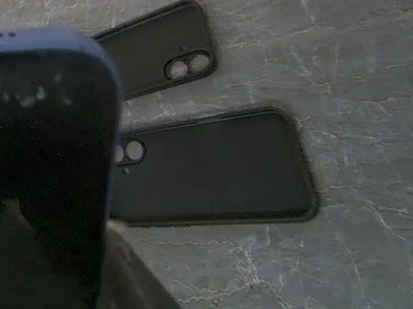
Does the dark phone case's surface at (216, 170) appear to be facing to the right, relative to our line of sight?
No.

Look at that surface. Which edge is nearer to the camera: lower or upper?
Lower.

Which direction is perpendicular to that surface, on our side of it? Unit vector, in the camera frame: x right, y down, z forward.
(-0.34, -0.22, -0.92)

